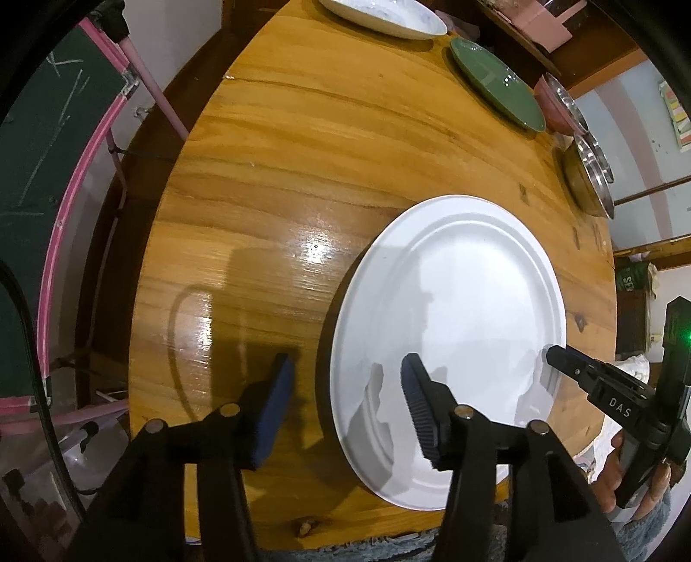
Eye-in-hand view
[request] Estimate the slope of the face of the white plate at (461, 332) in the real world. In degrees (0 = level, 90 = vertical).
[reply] 2°
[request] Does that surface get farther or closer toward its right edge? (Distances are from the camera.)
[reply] farther
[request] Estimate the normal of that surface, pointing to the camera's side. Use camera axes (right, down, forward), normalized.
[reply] (0.30, -0.11, -0.95)
